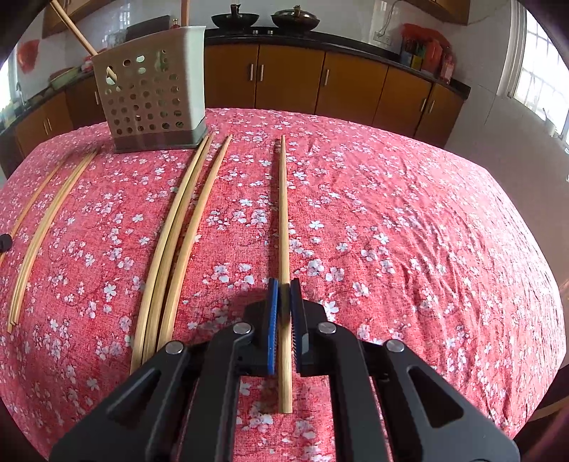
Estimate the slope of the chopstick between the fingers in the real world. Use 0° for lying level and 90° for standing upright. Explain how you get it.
Ends: lower x=286, y=413; upper x=282, y=135
Axis, upper to lower (right, down, forward): (0.01, 0.76, -0.65)
Up: (0.11, -0.64, -0.76)
Result: 1°.
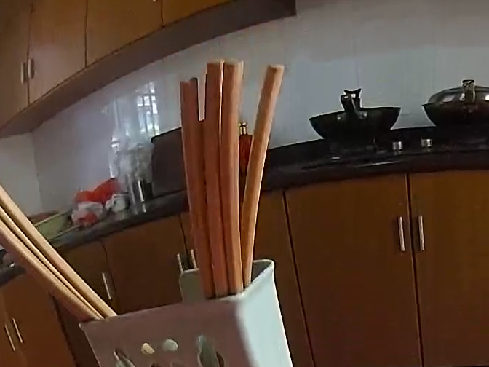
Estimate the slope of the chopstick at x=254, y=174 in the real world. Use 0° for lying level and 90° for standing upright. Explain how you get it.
Ends: upper x=276, y=64; lower x=243, y=285
Axis, lower to upper (right, down, forward): (0.06, -0.88, -0.46)
Up: (-0.18, -0.98, -0.05)
Result: 61°.
